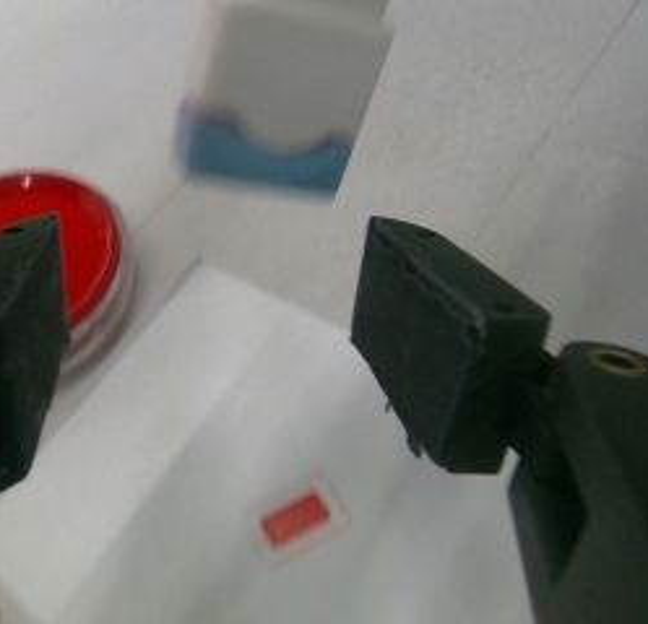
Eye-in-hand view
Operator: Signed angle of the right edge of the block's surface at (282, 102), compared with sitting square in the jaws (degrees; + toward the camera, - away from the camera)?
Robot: -6
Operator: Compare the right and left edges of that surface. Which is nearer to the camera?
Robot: left
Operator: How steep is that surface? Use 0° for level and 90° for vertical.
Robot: 73°
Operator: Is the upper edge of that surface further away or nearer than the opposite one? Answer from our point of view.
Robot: nearer
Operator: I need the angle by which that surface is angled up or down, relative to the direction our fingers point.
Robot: down by 20°
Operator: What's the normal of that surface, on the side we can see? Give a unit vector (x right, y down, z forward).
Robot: [0.30, 0.60, -0.74]
